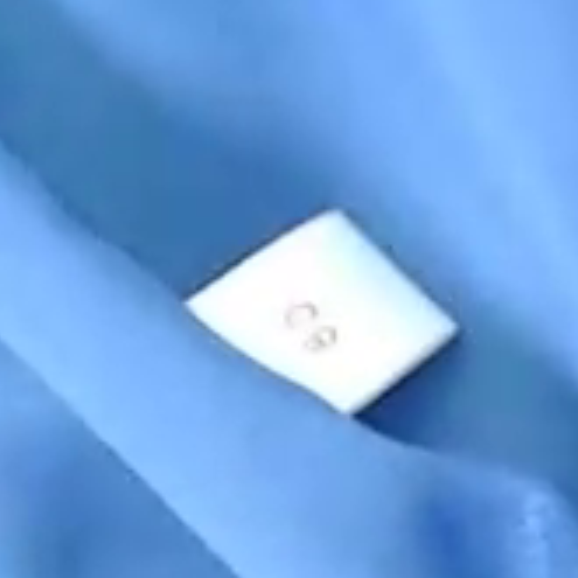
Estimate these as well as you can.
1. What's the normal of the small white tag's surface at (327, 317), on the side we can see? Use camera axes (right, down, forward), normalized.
(-0.10, -0.22, -0.97)
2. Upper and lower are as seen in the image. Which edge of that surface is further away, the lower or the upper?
The upper edge.
